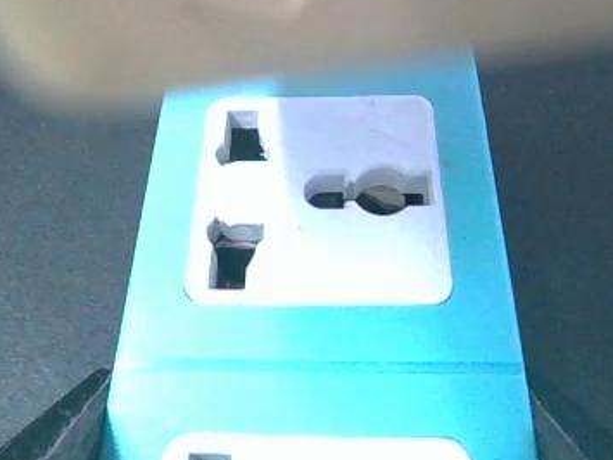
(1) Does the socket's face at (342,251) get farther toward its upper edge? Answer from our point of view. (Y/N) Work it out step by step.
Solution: Normal (right, down, forward): x=-0.09, y=-0.49, z=-0.87
Result: Y
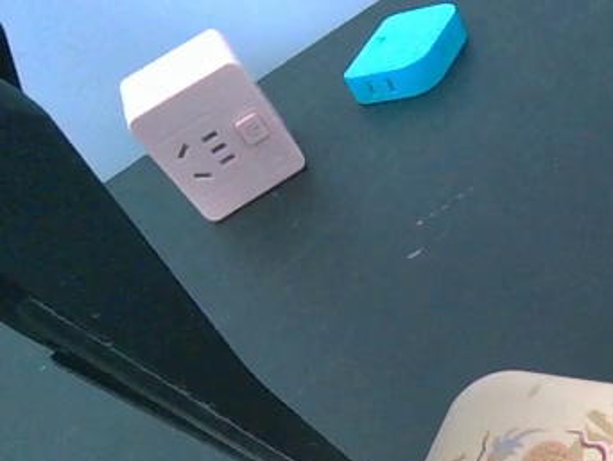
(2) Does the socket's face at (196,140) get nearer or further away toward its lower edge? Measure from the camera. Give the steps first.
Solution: Normal (right, down, forward): x=0.22, y=0.42, z=-0.88
Result: Further away
